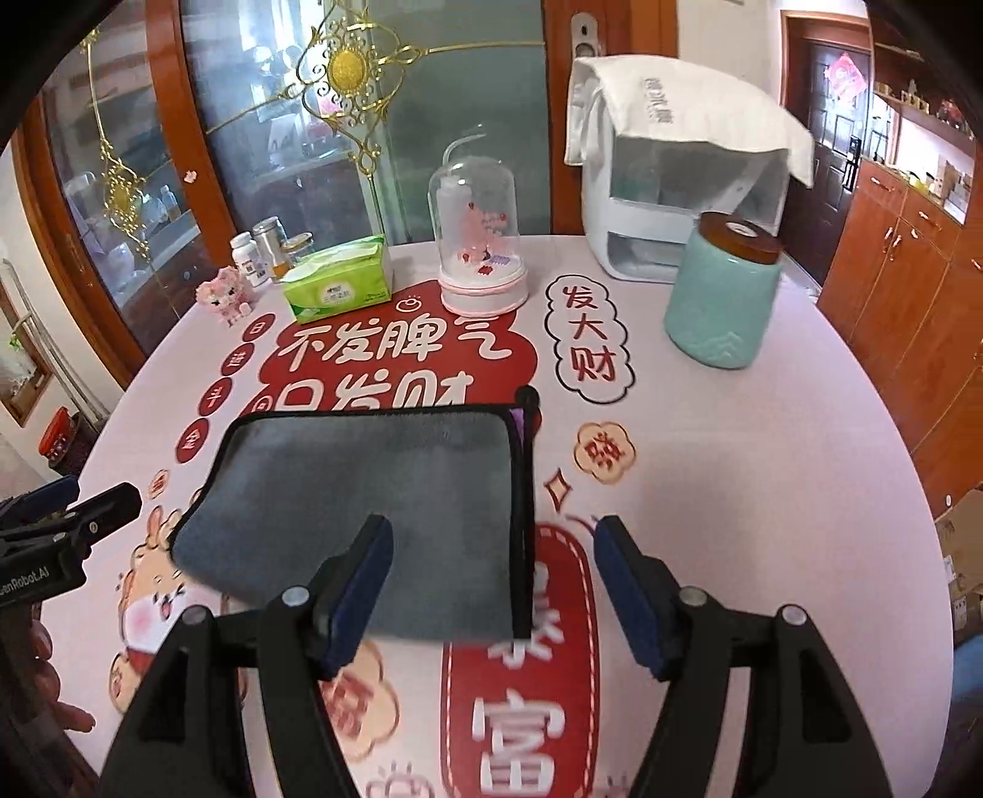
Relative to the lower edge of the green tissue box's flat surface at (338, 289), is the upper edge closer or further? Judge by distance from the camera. closer
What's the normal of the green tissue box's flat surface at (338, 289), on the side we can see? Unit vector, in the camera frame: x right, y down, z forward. x=0.17, y=0.68, z=-0.71
